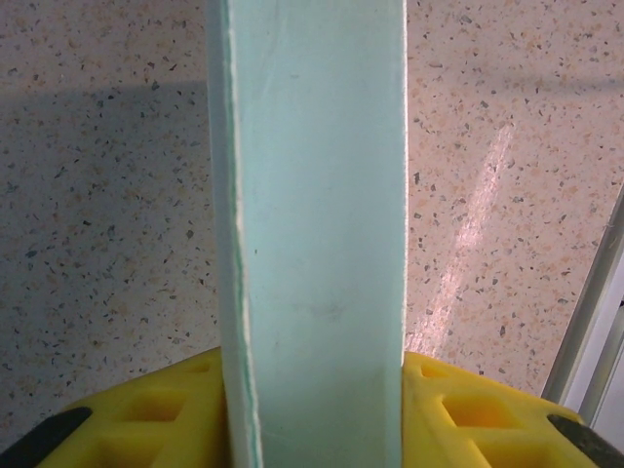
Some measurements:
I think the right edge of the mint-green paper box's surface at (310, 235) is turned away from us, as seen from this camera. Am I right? Yes.
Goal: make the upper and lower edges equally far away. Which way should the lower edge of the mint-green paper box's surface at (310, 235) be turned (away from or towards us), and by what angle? Turn it 3° towards us.
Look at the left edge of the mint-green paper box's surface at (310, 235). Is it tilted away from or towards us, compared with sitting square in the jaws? Towards us.
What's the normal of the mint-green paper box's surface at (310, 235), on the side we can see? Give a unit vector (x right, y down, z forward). [0.19, 0.04, -0.98]
